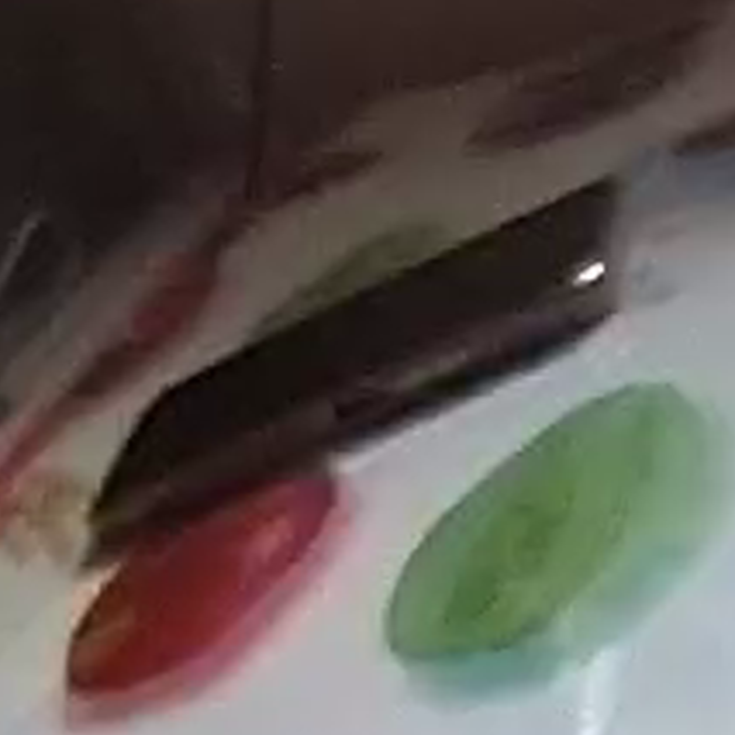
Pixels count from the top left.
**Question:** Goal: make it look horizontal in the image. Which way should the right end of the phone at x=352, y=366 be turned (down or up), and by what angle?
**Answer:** Turn it down by 26 deg.

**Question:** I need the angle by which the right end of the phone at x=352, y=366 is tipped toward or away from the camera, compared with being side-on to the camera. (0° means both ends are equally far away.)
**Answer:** Toward by 21 deg.

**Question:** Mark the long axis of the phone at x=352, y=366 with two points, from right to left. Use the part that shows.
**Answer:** x=636, y=232 and x=75, y=510

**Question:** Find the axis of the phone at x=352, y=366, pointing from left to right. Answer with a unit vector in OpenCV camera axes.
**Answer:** [0.86, -0.38, -0.35]

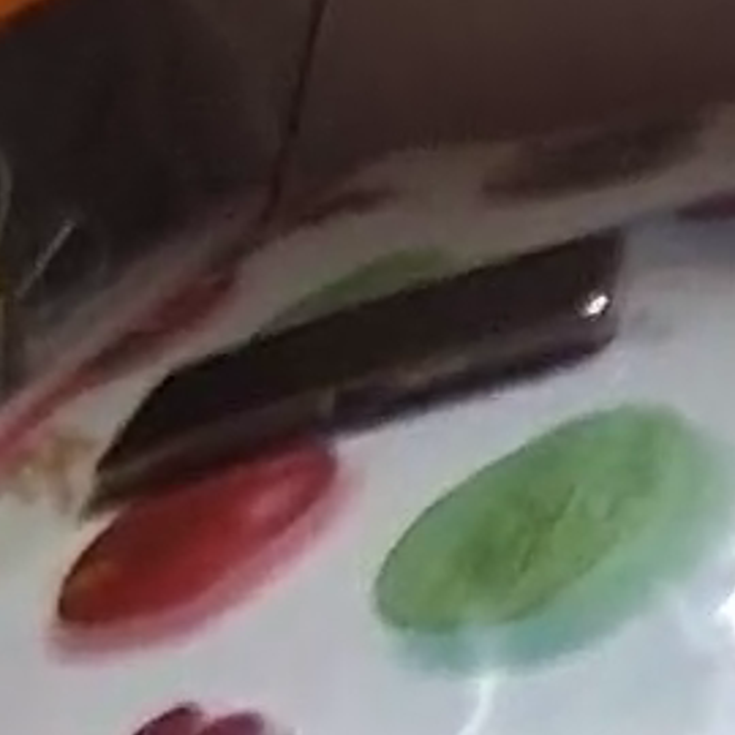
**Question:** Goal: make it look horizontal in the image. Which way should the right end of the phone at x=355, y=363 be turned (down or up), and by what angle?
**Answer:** Turn it down by 19 deg.

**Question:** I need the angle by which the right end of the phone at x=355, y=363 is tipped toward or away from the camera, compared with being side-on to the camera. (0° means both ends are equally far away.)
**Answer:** Toward by 18 deg.

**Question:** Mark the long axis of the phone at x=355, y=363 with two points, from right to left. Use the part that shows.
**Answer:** x=632, y=279 and x=84, y=464

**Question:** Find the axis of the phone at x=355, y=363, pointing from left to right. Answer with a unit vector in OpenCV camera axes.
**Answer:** [0.92, -0.27, -0.29]

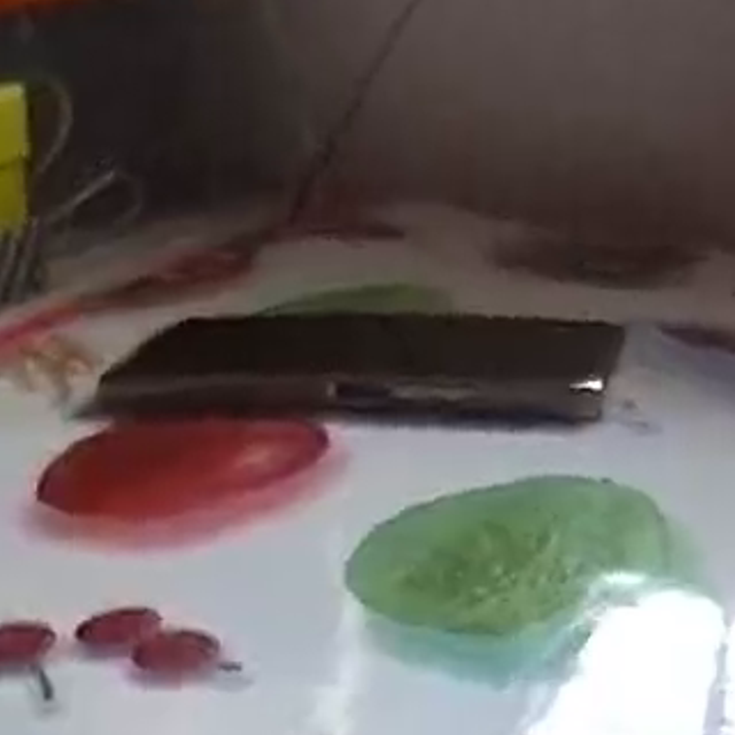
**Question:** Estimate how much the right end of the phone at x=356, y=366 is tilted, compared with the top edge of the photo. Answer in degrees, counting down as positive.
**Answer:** 0

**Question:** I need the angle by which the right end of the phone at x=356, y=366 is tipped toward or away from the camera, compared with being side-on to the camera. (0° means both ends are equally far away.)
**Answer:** Toward by 16 deg.

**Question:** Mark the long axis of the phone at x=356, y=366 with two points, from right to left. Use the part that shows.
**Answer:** x=619, y=375 and x=92, y=374

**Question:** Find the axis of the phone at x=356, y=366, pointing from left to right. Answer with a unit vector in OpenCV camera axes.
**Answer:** [0.97, 0.02, -0.25]

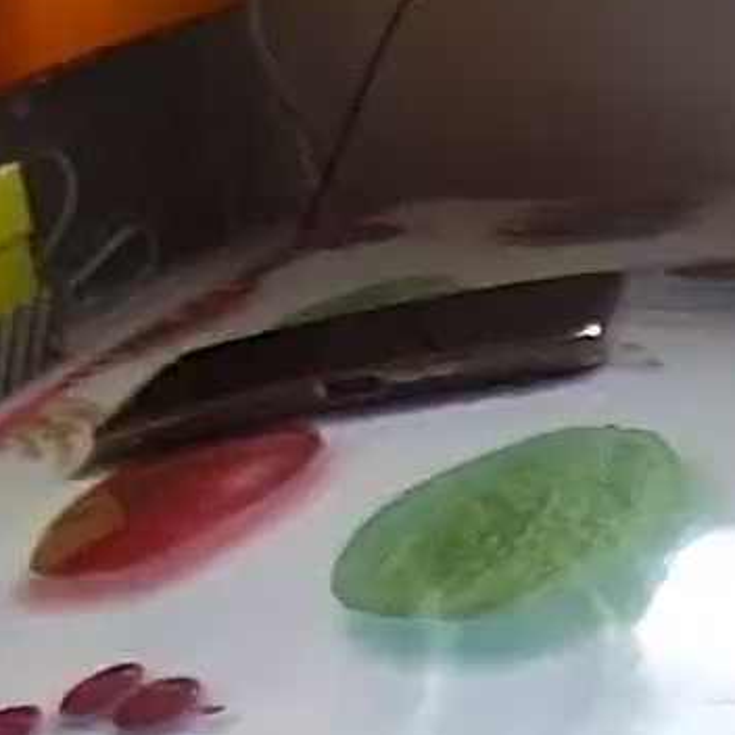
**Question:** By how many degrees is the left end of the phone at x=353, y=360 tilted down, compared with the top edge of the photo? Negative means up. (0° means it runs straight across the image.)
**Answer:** 12

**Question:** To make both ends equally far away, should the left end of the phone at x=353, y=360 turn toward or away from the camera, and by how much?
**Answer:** Turn it toward the camera by 19 deg.

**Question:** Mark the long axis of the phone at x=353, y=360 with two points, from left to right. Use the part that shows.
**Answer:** x=88, y=428 and x=624, y=317

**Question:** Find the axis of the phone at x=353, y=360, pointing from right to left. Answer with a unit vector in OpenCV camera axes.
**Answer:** [-0.94, 0.15, 0.30]

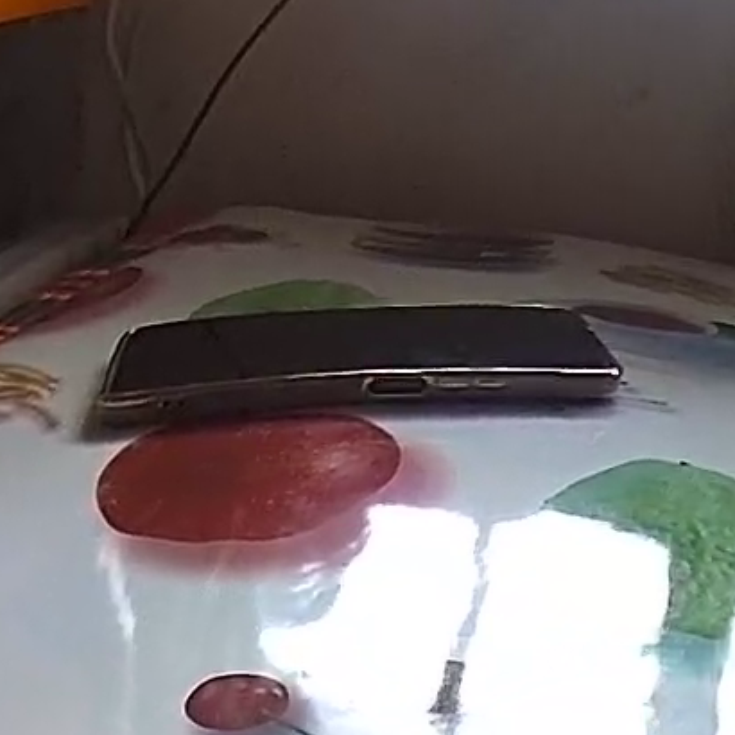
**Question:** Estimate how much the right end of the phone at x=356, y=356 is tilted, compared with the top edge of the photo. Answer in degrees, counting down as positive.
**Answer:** -2

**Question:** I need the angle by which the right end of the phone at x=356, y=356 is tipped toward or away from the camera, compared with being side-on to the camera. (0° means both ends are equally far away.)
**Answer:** Away by 3 deg.

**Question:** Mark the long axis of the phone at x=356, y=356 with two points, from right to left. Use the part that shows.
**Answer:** x=623, y=359 and x=92, y=382

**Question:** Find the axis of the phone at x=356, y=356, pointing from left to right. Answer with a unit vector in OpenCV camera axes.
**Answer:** [1.00, 0.01, 0.06]

